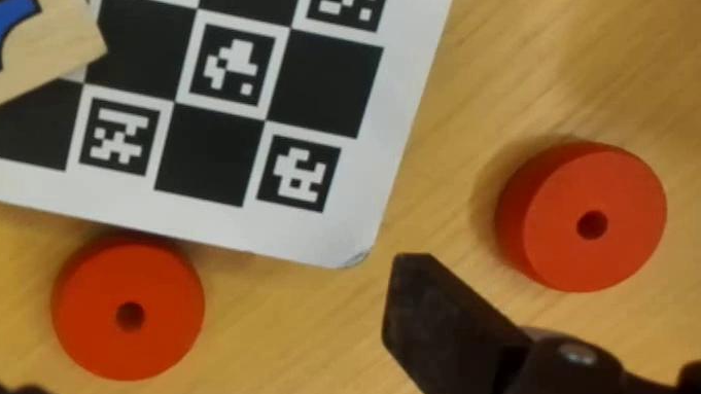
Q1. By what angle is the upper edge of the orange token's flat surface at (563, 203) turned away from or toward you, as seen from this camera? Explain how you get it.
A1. Normal (right, down, forward): x=0.37, y=0.26, z=-0.89
Result: 18° toward

